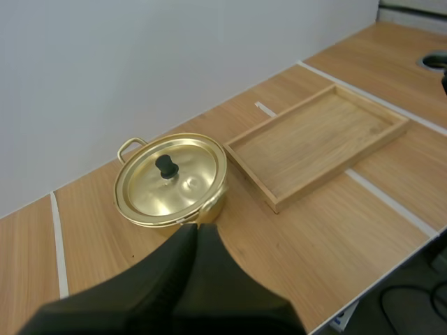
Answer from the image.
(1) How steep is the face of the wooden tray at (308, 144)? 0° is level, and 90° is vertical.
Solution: 0°.
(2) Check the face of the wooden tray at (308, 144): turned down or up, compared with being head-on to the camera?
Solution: Up.
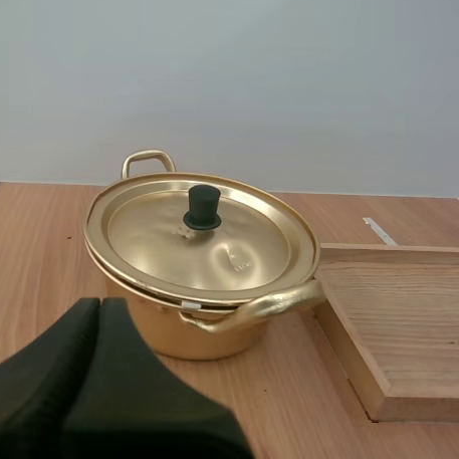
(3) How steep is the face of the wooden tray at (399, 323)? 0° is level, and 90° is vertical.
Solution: 0°.
